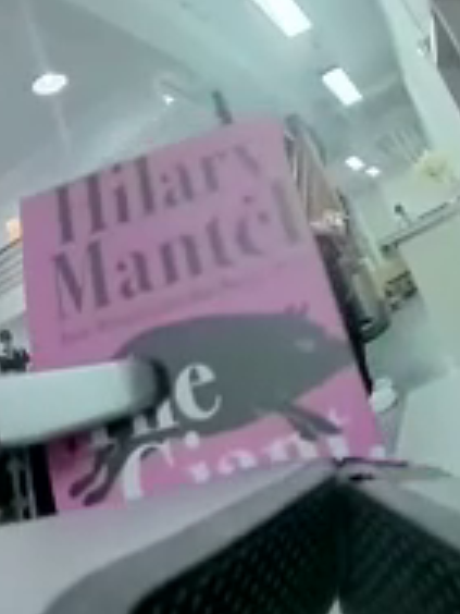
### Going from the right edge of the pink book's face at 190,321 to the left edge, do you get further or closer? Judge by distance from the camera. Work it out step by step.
Normal (right, down, forward): x=-0.24, y=-0.20, z=-0.95
Result: further

